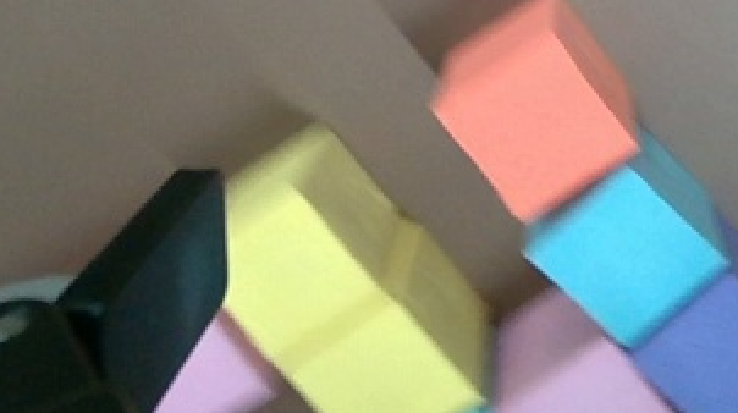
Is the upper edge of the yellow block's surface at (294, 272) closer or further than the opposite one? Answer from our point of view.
Closer
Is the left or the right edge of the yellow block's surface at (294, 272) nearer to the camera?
The right edge
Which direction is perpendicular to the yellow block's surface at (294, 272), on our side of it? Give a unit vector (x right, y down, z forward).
[-0.16, 0.48, -0.86]
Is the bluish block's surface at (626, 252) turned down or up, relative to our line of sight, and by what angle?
Down by 32°
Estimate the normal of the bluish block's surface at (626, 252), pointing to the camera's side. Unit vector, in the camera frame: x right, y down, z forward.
[-0.13, 0.49, -0.86]
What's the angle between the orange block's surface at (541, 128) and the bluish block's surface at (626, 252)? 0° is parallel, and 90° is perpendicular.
2°
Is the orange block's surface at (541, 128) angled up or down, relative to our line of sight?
Down
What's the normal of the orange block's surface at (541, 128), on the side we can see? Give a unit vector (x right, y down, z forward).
[-0.16, 0.48, -0.86]
